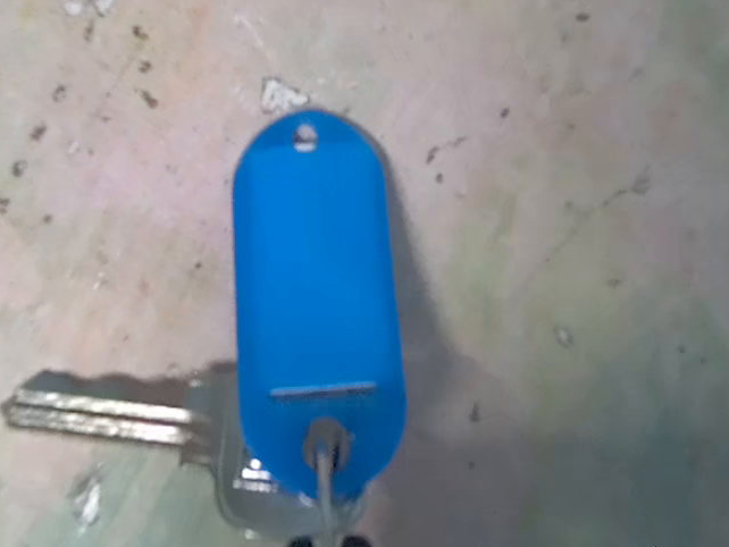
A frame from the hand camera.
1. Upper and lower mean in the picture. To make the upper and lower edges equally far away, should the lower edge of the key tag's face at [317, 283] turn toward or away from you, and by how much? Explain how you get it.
Normal (right, down, forward): x=0.14, y=-0.07, z=-0.99
Result: turn it 3° away from me
